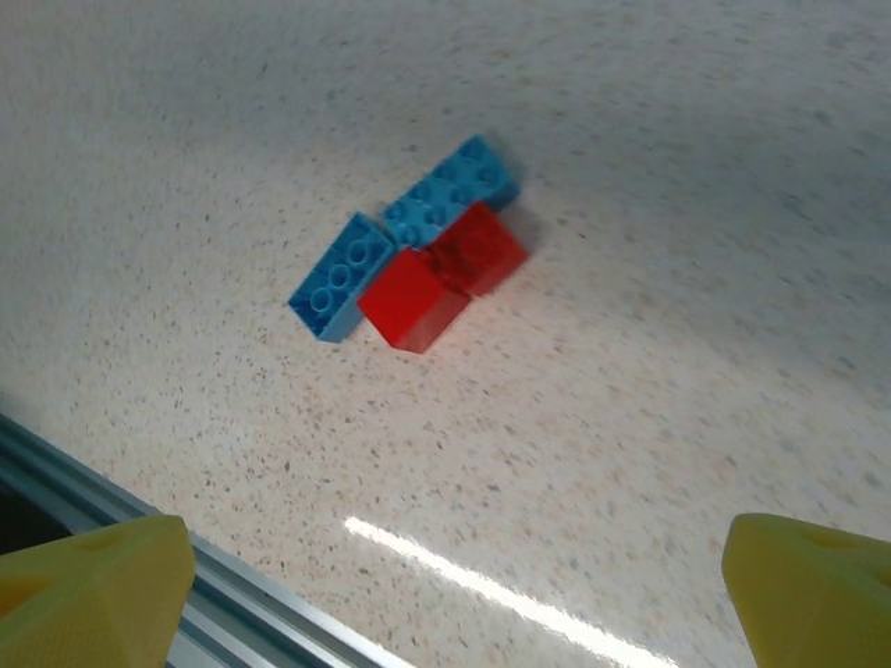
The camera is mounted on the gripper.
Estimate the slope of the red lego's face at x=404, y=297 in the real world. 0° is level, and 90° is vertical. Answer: 2°
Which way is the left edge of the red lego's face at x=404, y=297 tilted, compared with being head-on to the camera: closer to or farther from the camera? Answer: farther
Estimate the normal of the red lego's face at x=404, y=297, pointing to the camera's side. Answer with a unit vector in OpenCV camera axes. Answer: x=-0.40, y=-0.12, z=-0.91
